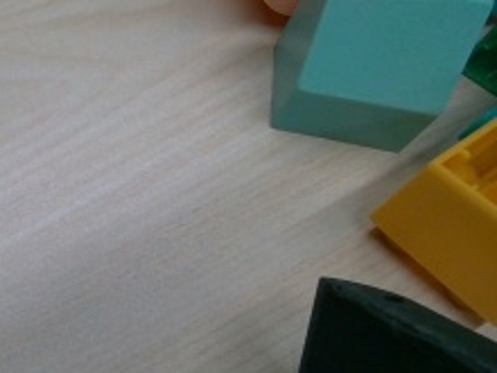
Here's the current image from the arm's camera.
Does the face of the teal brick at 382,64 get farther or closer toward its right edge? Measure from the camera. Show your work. Normal (right, down, forward): [0.22, 0.17, -0.96]
Result: farther
